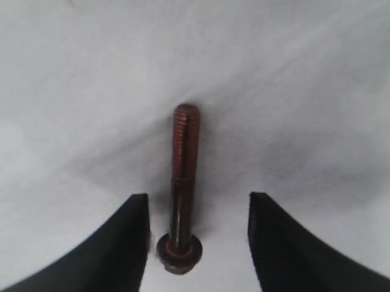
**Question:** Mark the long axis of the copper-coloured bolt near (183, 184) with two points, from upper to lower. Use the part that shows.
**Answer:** (188, 104) and (176, 274)

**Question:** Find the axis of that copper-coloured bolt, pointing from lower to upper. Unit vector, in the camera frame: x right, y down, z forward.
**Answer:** [0.07, -0.86, -0.51]

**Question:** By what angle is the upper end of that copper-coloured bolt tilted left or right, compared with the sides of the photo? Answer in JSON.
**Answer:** {"direction": "right", "degrees": 4}

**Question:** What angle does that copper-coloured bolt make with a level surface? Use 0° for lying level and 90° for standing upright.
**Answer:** 3°.

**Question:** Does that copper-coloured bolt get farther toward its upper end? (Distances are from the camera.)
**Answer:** No.

